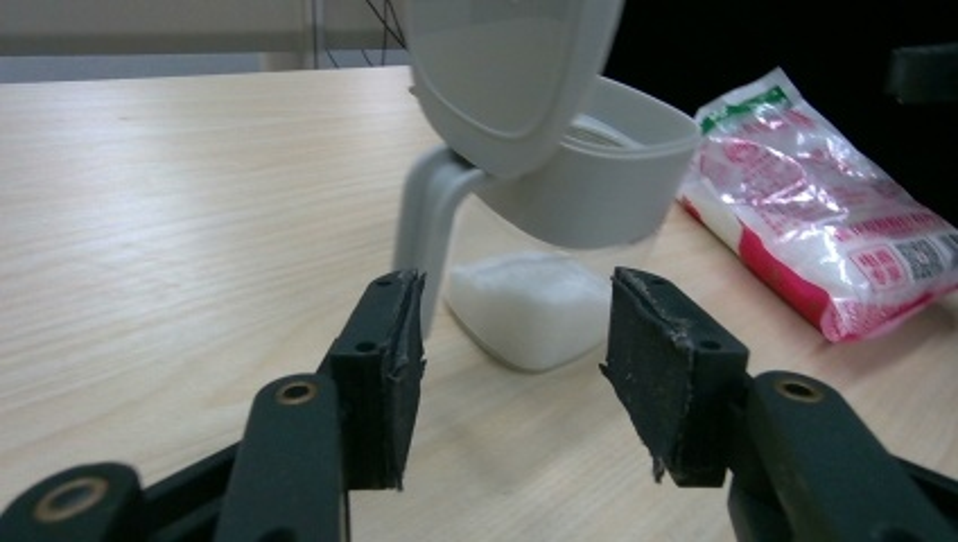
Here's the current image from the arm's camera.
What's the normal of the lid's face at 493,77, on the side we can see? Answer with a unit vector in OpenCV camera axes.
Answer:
(-0.77, 0.28, -0.57)
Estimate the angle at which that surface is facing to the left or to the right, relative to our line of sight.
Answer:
Left by 49 degrees.
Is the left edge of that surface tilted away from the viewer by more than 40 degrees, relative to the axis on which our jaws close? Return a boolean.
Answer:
True
